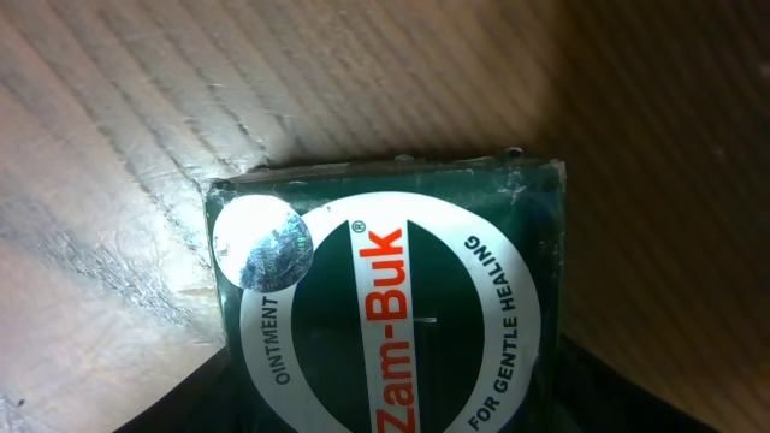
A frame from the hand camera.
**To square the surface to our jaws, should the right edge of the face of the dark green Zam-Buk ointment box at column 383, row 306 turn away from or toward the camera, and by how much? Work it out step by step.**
Normal (right, down, forward): x=0.00, y=0.18, z=-0.98
Line between the fingertips: x=1.00, y=0.01, z=0.00
Result: 0°

